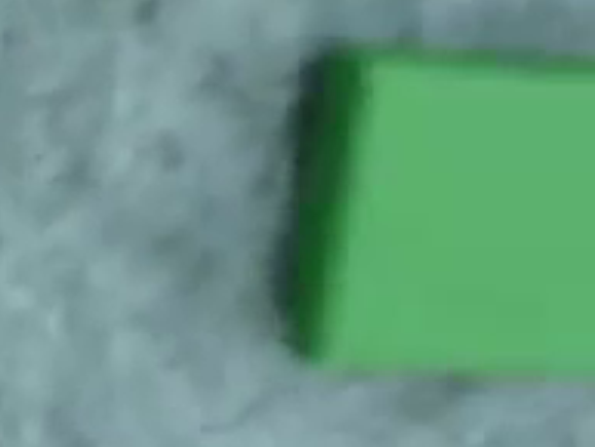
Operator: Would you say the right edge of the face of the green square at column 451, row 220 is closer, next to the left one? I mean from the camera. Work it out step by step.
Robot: Normal (right, down, forward): x=0.48, y=0.33, z=-0.82
Result: No.
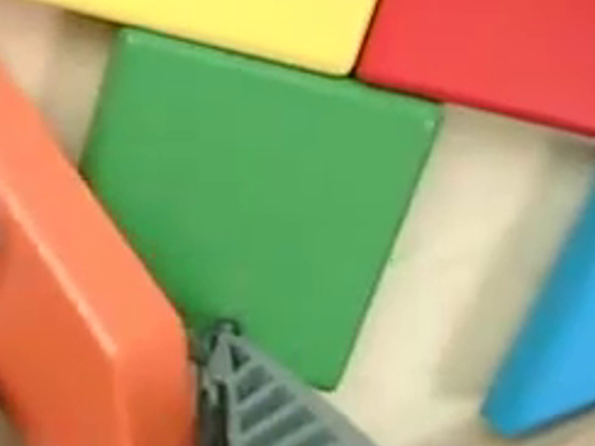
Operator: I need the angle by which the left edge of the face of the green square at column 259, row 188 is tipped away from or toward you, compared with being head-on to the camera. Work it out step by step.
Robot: Normal (right, down, forward): x=0.12, y=0.38, z=-0.92
Result: Toward by 6°.
